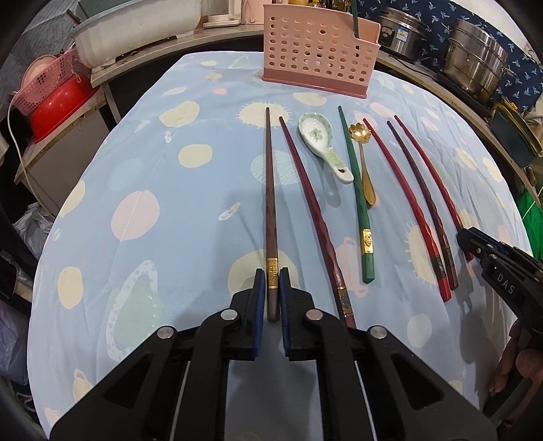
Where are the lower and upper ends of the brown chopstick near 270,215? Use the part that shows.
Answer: 274,323 and 267,107
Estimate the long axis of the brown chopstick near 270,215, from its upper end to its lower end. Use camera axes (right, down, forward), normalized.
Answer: (0.03, 0.84, -0.55)
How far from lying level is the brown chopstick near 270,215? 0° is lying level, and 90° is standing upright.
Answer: 1 degree
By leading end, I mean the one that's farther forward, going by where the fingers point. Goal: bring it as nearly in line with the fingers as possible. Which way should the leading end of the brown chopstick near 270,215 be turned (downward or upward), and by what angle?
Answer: turn it downward by 41 degrees
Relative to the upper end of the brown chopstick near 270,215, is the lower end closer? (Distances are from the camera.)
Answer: yes
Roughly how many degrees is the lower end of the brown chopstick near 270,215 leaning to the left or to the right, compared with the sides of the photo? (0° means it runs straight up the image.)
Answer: to the right by 2 degrees
